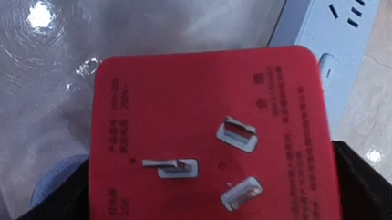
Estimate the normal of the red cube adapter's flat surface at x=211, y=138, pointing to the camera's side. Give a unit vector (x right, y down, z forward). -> x=-0.07, y=-0.22, z=-0.97
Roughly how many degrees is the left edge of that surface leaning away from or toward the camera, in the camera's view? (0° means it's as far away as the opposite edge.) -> away from the camera by 2 degrees
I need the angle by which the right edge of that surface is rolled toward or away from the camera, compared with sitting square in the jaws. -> 0 degrees
